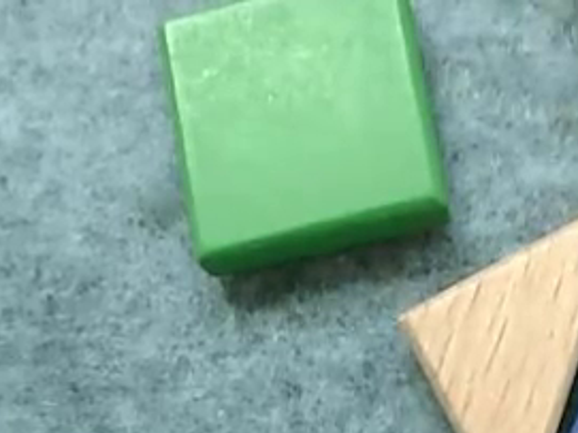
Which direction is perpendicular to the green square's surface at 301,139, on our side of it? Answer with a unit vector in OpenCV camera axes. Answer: x=-0.22, y=-0.34, z=-0.91
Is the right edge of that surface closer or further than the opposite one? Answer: Closer.
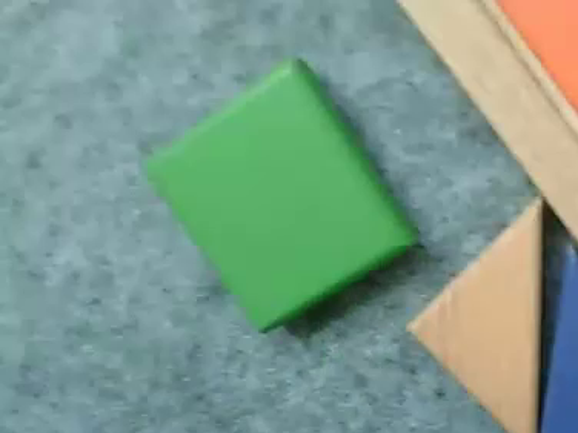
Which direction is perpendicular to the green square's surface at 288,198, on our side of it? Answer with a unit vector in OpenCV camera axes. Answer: x=-0.34, y=0.12, z=-0.93
